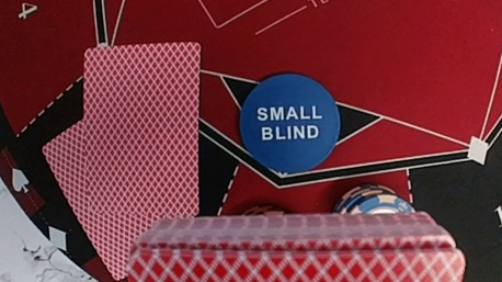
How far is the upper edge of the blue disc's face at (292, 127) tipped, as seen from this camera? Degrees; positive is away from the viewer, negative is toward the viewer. -3
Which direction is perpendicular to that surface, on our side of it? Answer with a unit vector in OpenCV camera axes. (-0.05, 0.09, -0.99)
